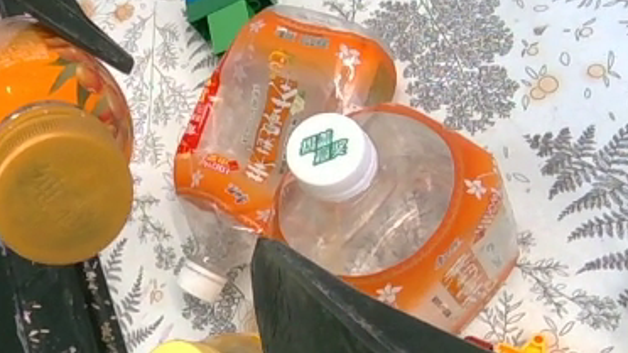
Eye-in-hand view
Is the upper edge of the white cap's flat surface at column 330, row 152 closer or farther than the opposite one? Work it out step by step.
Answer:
Normal (right, down, forward): x=-0.29, y=-0.32, z=-0.90
Result: Farther.
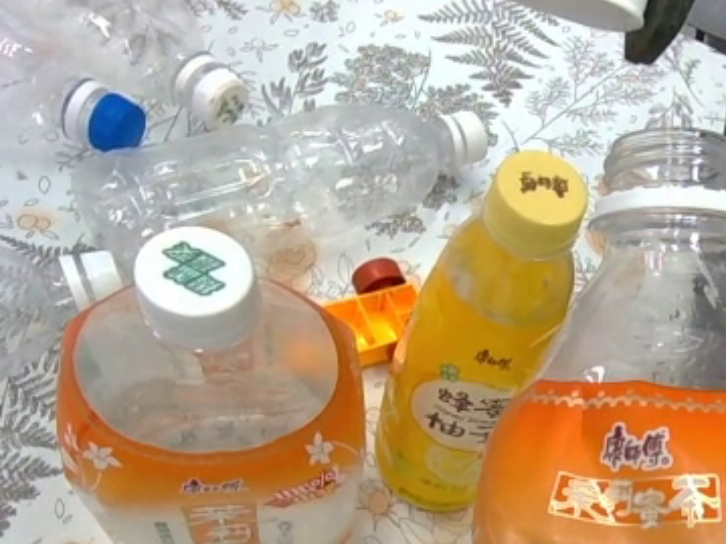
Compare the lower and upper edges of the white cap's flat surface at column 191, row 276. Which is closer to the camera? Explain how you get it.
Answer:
Normal (right, down, forward): x=0.06, y=-0.55, z=-0.83
Result: The lower edge.
